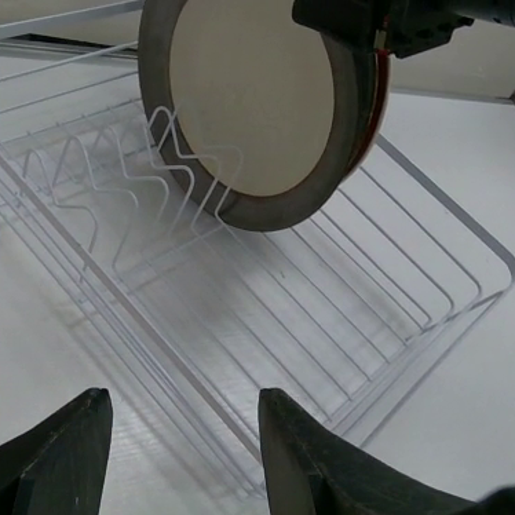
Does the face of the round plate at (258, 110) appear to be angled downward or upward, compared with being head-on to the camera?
downward
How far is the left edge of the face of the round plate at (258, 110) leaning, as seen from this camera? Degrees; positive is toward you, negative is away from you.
-37
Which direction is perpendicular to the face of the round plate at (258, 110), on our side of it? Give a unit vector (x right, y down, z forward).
x=-0.60, y=0.36, z=-0.72
